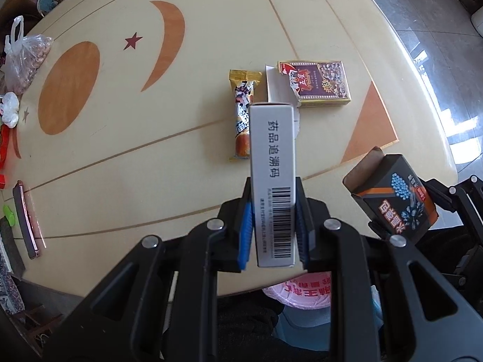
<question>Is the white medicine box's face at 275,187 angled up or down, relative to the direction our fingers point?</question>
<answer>up</answer>
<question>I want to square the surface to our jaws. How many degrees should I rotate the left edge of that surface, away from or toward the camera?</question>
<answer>turn it away from the camera by 2°</answer>
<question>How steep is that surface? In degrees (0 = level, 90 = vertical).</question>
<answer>17°</answer>
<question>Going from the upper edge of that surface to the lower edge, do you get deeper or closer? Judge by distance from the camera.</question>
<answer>deeper</answer>
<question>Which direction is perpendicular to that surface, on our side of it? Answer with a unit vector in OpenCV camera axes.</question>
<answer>x=-0.11, y=0.28, z=-0.95</answer>
